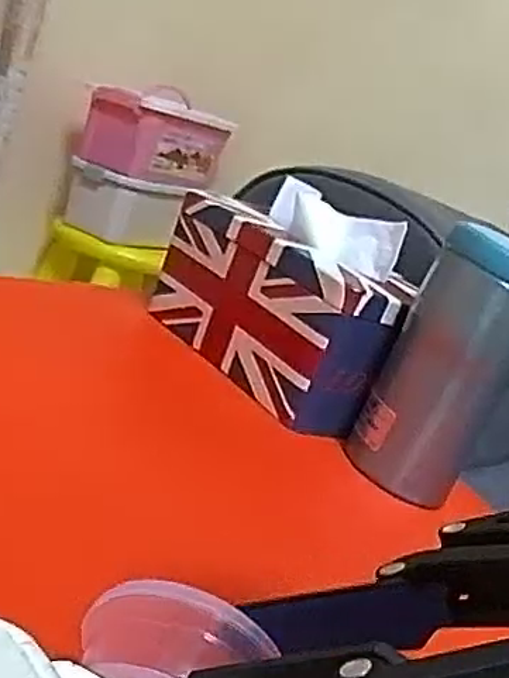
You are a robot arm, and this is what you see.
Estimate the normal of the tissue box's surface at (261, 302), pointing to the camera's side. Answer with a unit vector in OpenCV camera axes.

x=-0.74, y=-0.08, z=-0.67

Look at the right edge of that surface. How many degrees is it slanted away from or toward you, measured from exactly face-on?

Toward by 48 degrees

